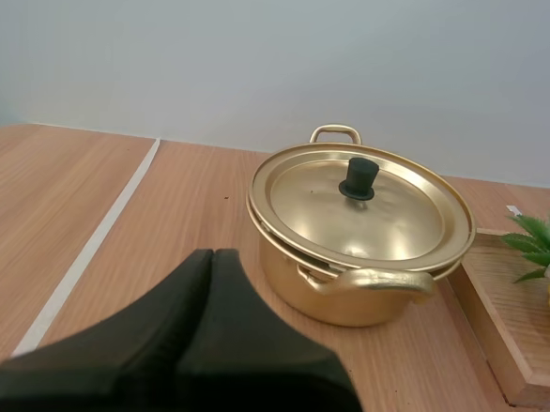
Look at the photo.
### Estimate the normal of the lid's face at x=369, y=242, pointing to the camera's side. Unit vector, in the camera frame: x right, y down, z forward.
[0.11, -0.81, -0.57]

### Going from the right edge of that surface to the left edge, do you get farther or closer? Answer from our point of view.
Closer.

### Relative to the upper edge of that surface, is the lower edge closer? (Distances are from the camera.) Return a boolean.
True

